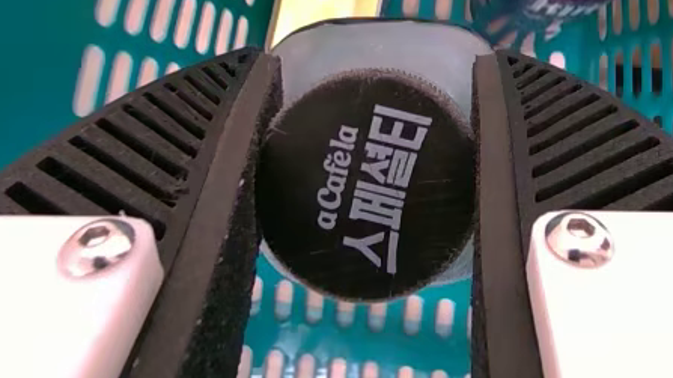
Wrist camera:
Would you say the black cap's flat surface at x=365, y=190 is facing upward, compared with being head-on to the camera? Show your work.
Normal (right, down, forward): x=-0.16, y=0.28, z=-0.95
Result: no
